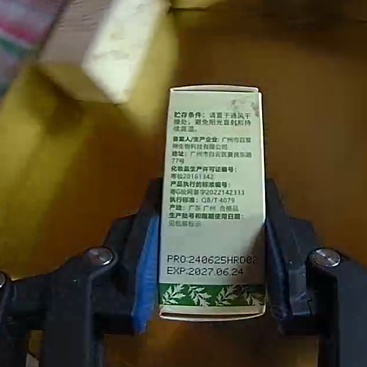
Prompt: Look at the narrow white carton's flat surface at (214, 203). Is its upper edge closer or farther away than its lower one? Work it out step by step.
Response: Normal (right, down, forward): (-0.08, -0.21, -0.97)
Result: farther away

